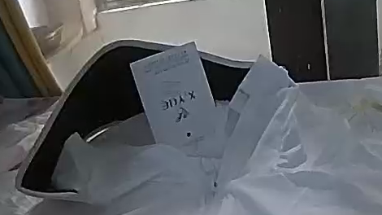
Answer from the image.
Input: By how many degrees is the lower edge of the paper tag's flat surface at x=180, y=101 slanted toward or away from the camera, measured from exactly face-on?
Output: 0°.
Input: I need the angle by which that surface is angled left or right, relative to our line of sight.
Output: Right by 2°.
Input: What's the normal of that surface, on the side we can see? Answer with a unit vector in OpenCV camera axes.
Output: [0.06, 0.02, -1.00]
